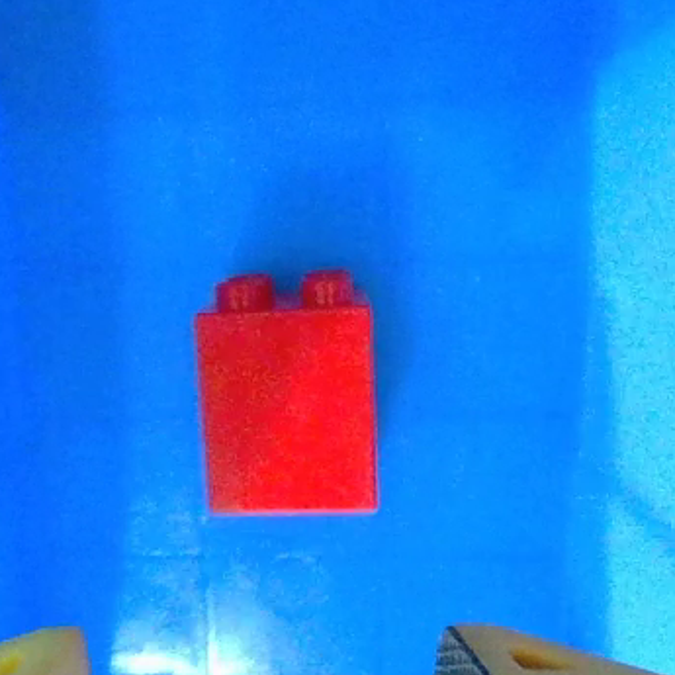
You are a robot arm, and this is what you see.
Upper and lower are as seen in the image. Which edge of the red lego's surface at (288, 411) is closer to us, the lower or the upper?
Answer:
upper
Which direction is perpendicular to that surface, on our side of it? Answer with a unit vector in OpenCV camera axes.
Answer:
[-0.01, 0.16, -0.99]
